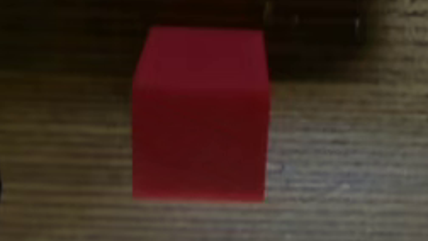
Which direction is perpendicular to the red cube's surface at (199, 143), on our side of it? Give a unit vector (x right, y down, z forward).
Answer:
[-0.04, 0.38, -0.92]
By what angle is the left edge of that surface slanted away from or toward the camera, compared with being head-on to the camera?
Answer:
4° away.
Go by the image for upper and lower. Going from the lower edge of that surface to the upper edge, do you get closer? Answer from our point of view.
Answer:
Yep.
